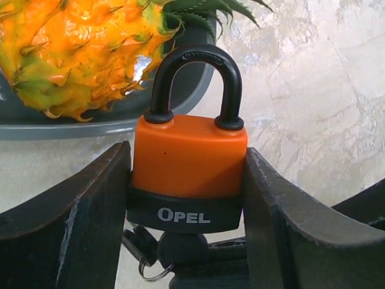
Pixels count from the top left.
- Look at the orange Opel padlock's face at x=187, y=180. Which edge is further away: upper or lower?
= Lower
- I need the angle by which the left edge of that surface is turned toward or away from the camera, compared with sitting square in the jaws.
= Away by 2°
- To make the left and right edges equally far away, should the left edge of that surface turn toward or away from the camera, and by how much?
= Turn it toward the camera by 4°
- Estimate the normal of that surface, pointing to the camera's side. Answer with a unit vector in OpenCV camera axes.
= (-0.05, 0.30, -0.95)
